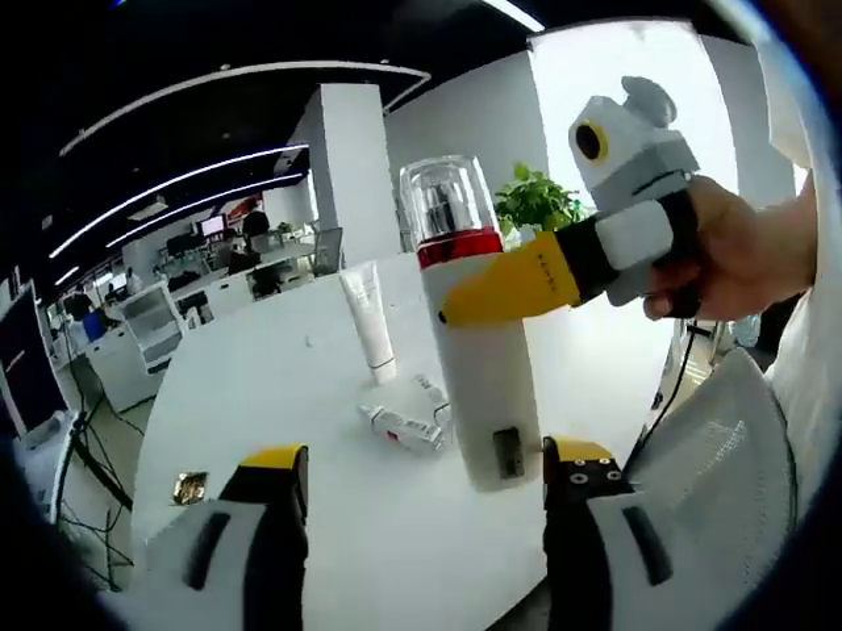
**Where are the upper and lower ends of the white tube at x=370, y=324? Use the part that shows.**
x=355, y=265 and x=387, y=381

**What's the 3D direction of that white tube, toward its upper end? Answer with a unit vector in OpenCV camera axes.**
[-0.18, -0.91, -0.39]

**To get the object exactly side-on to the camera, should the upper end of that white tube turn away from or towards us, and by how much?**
turn it 23 degrees away from us

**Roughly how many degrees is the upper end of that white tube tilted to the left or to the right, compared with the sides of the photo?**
15 degrees left

